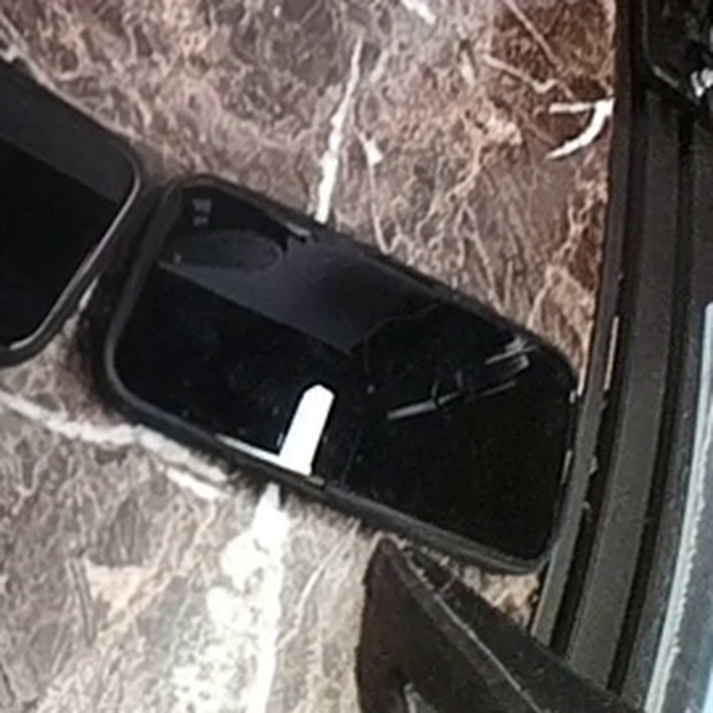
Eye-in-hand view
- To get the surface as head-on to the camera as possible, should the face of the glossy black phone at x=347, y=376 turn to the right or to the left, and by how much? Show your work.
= Normal (right, down, forward): [0.51, -0.26, -0.82]
Result: Turn it 31 deg to the left.
